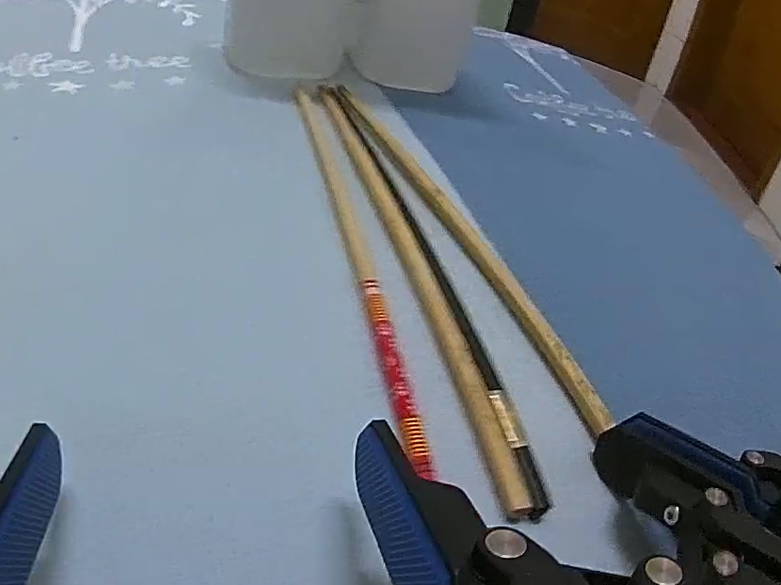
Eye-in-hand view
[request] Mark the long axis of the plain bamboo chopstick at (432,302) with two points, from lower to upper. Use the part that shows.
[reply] (520,519) and (323,93)
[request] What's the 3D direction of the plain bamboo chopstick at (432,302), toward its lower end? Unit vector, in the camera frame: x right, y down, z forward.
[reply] (0.30, 0.71, -0.63)
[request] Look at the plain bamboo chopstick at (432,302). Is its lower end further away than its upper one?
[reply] No.
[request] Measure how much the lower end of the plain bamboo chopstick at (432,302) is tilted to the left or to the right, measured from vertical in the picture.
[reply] 25° to the right.
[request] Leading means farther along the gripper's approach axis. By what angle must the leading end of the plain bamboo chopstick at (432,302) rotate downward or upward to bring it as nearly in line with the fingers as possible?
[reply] Turn it 29° downward.
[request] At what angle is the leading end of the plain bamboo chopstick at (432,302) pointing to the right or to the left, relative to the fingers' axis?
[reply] 6° to the left.
